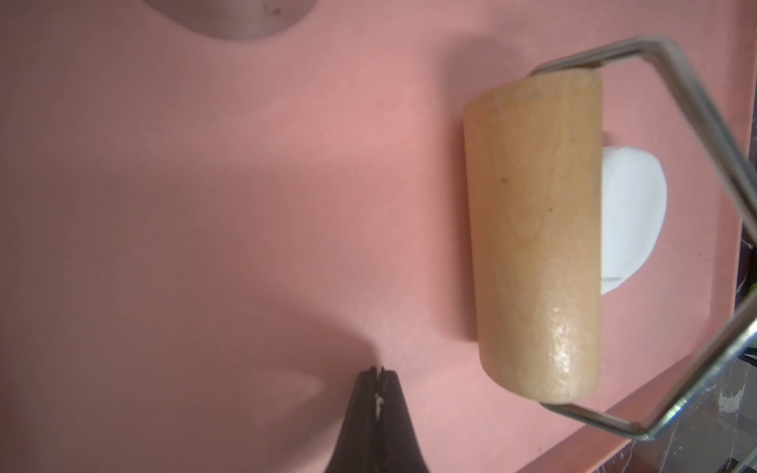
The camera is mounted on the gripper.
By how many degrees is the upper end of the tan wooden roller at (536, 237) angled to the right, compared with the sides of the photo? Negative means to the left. -2
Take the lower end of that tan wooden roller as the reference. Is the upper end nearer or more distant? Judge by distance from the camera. nearer
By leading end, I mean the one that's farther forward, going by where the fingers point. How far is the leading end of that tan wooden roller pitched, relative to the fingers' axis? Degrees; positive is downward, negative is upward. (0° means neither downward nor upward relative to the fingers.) -73
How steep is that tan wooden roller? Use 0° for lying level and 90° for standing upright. 1 deg
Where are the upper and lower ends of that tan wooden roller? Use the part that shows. (531, 76) and (540, 401)
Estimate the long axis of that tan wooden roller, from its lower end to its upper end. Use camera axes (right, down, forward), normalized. x=-0.13, y=-0.98, z=-0.17
